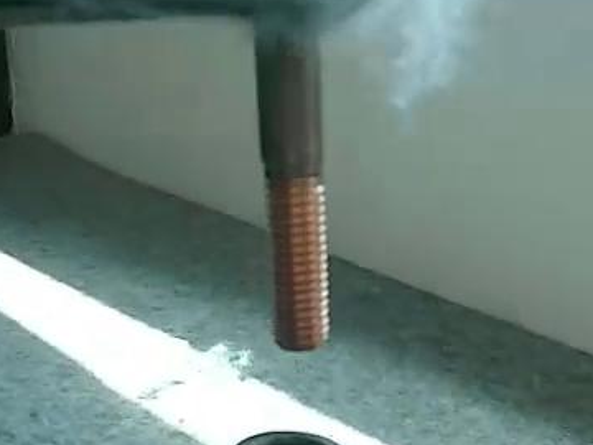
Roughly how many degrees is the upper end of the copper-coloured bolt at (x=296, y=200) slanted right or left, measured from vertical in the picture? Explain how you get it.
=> Ends: upper (x=285, y=35); lower (x=306, y=349)
Result: 4 degrees left
